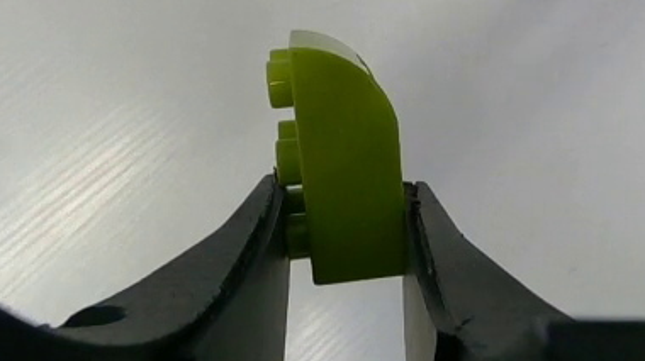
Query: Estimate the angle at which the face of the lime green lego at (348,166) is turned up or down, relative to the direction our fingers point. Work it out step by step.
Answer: Normal (right, down, forward): (0.03, 0.39, -0.92)
Fingers: (0.06, -0.83, 0.55)
Result: Up by 33 degrees
